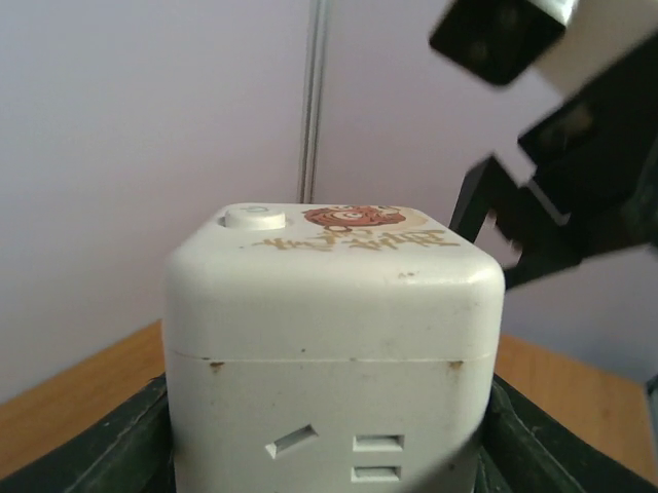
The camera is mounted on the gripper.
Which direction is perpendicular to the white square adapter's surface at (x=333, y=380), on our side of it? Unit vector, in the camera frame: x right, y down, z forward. (0.06, 0.26, -0.96)
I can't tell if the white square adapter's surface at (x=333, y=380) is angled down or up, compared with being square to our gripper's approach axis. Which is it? Up
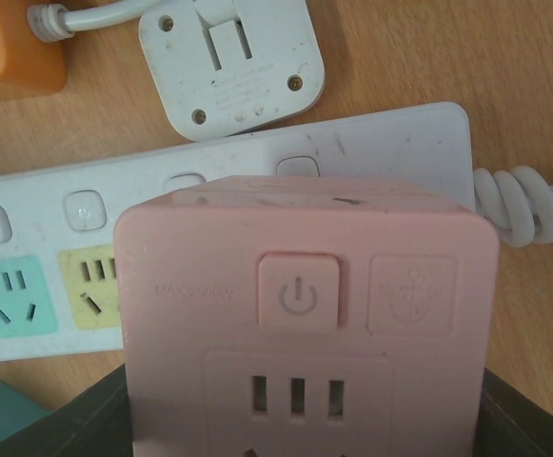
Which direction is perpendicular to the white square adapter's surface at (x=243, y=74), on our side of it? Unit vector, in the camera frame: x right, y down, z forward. (-0.15, 0.22, -0.96)
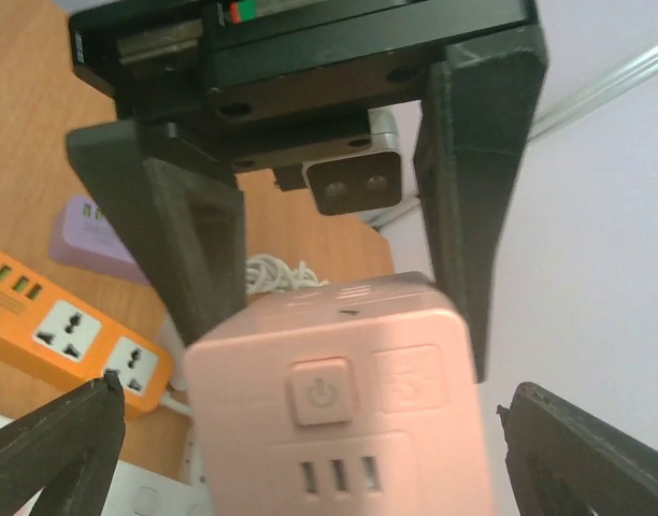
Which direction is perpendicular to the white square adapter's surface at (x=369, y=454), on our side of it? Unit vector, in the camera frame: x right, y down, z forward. (-0.12, 0.05, -0.99)
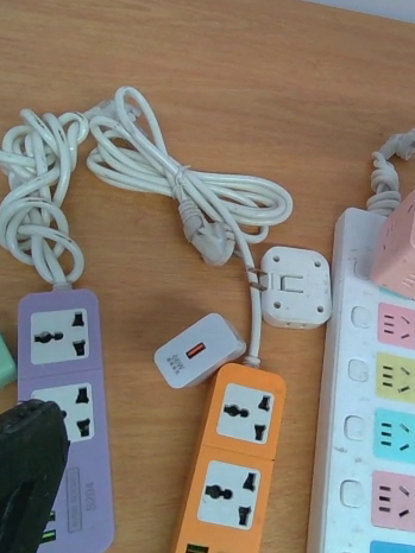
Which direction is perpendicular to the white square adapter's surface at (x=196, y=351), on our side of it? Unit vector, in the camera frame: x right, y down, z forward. (-0.08, -0.15, -0.99)
